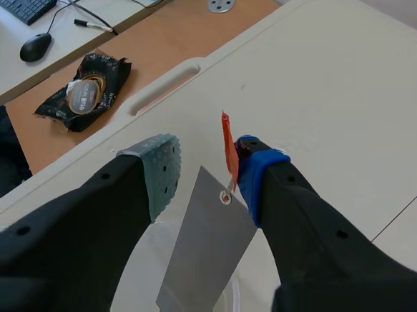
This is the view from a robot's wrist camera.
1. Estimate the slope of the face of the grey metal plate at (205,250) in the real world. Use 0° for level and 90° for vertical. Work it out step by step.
Normal (right, down, forward): x=-0.66, y=0.29, z=-0.70
Up: x=-0.21, y=-0.41, z=-0.89
Result: 50 degrees
